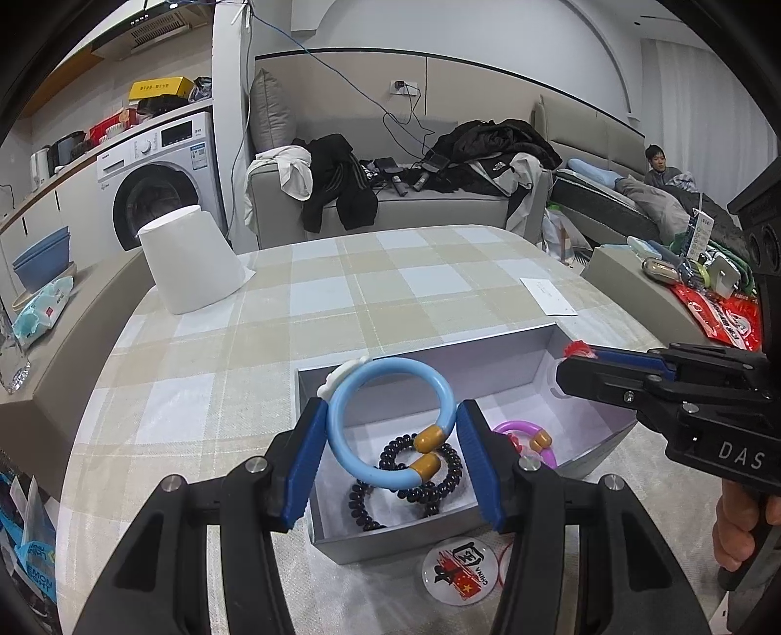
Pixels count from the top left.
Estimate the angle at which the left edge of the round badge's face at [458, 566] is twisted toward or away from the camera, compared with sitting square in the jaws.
3 deg toward.

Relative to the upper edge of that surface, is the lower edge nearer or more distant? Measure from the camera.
Nearer.

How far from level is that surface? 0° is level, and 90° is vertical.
4 deg.

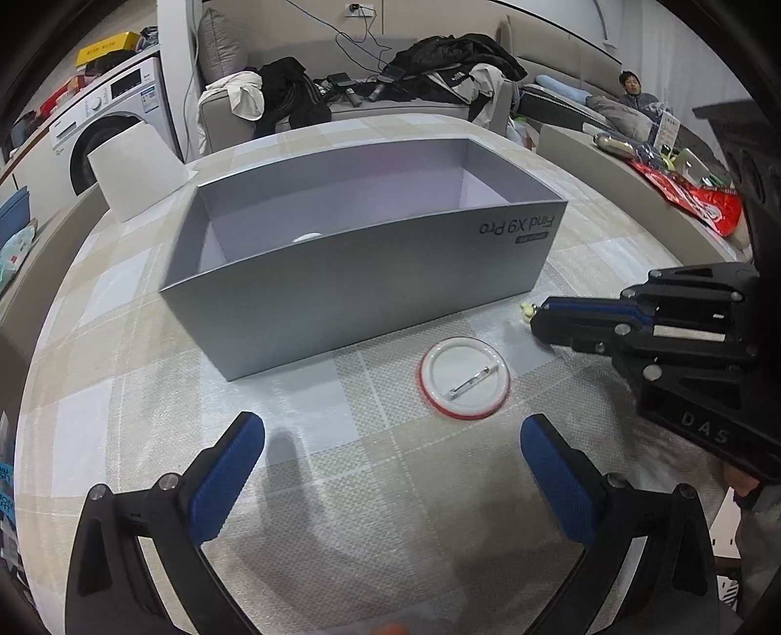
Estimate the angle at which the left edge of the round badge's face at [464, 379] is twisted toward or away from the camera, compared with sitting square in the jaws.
0 deg.

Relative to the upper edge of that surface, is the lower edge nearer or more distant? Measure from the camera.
Nearer.

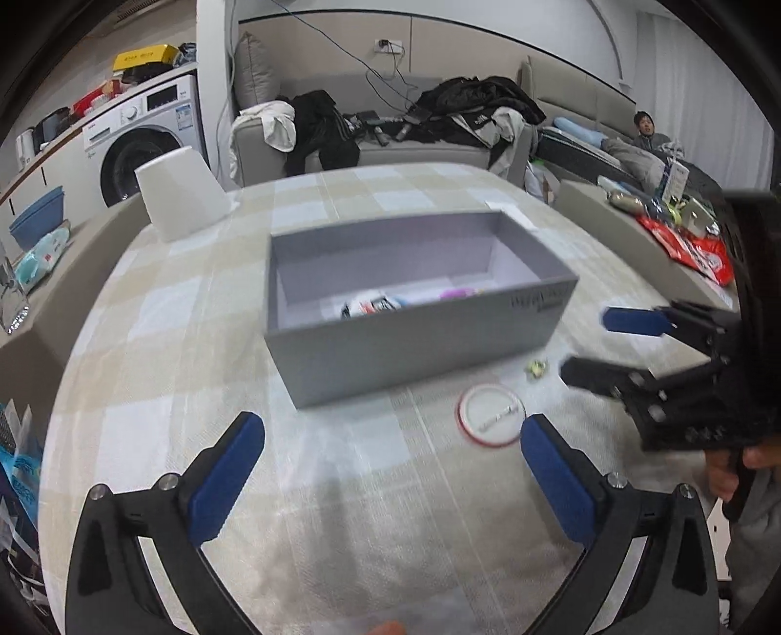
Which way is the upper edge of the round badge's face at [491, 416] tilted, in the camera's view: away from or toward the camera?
Away.

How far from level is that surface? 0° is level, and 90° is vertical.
2 deg.

